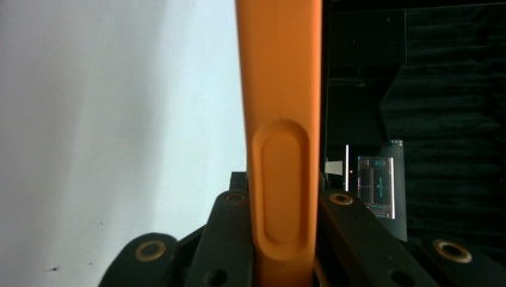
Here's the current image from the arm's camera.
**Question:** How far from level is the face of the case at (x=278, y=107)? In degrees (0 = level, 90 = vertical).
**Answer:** 77°

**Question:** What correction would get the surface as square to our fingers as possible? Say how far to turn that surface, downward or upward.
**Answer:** turn it 6° upward

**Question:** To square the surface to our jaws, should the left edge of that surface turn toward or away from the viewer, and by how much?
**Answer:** turn it 2° toward the viewer

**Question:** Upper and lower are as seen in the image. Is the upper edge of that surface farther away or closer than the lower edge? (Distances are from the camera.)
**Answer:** closer

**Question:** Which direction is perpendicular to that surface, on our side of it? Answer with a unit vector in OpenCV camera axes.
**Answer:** x=-0.04, y=0.41, z=-0.91

